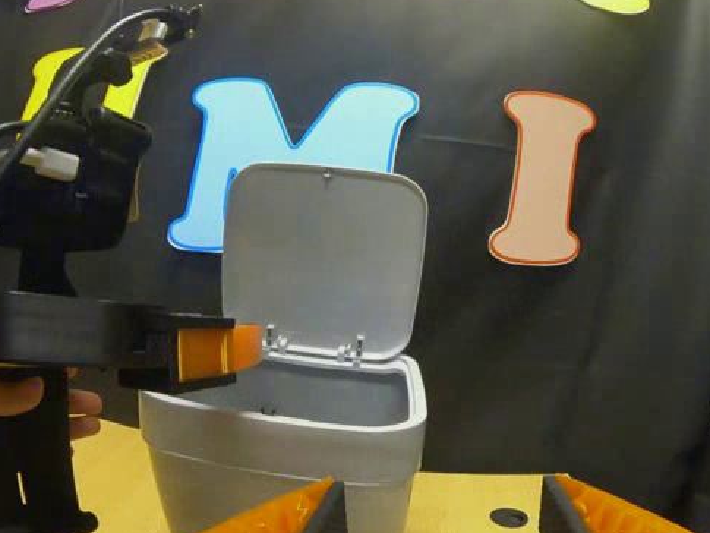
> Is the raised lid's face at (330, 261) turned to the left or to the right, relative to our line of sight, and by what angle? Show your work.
Normal (right, down, forward): [-0.07, 0.22, -0.97]
Result: 7° to the left
